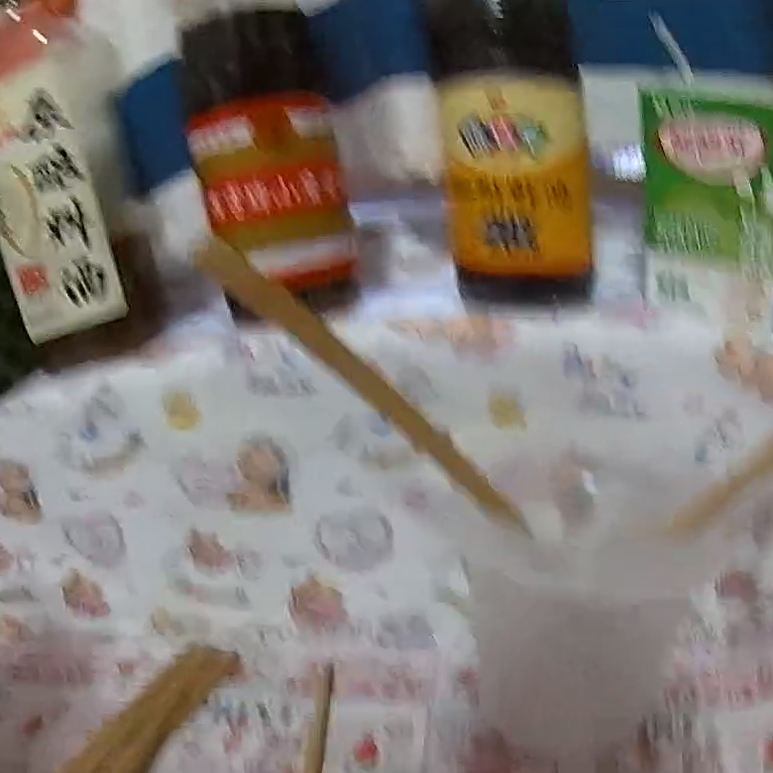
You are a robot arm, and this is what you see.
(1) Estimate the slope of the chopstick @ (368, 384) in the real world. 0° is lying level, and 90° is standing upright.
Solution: 52 deg
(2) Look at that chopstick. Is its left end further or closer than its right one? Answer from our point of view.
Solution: Closer
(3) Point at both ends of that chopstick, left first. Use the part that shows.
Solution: (199, 246) and (526, 537)
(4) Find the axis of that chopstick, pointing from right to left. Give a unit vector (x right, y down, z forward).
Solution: [-0.63, -0.61, -0.48]
